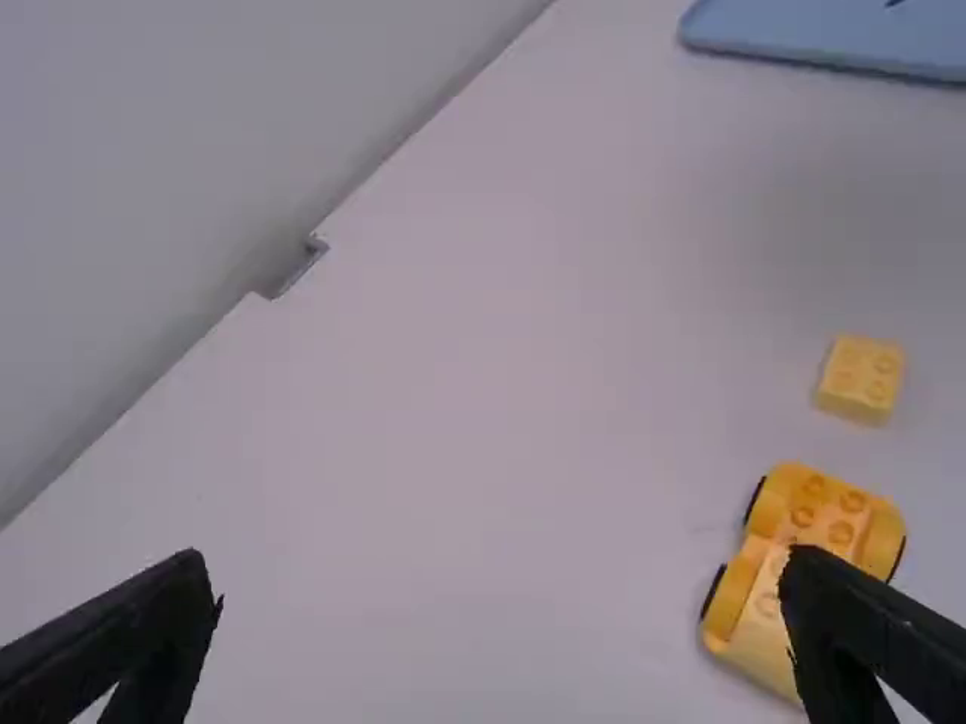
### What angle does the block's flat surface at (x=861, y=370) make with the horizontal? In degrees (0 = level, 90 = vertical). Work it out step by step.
Normal (right, down, forward): (-0.35, -0.55, -0.76)
Up: (-0.26, -0.55, -0.79)
Result: 6°

